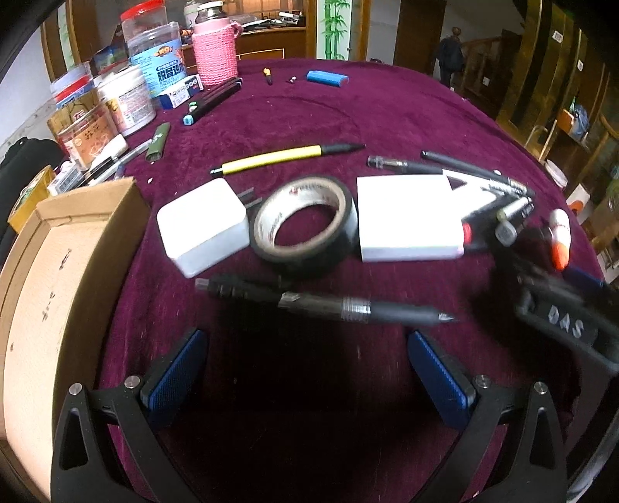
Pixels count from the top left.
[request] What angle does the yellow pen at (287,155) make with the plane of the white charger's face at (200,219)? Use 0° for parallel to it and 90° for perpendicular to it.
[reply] 0 degrees
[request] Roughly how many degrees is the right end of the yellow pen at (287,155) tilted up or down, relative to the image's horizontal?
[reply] up by 10 degrees
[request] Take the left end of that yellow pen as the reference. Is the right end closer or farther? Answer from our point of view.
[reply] farther
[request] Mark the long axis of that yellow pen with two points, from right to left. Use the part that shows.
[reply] (365,145) and (210,173)
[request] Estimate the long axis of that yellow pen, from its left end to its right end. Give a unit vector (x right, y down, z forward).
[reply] (0.95, -0.25, 0.19)
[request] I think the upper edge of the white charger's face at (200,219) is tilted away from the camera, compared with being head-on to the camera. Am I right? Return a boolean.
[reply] true
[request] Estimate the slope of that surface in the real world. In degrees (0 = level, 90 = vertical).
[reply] 2 degrees
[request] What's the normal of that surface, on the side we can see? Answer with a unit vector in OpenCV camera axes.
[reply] (0.03, -0.54, -0.84)
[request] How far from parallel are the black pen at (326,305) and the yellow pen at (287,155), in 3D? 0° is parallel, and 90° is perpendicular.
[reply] 29 degrees
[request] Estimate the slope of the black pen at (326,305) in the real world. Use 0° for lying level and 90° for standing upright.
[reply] 2 degrees
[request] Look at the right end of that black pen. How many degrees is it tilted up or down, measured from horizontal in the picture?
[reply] down by 9 degrees
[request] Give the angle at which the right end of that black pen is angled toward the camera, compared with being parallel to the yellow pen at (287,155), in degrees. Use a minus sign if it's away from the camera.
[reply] 13
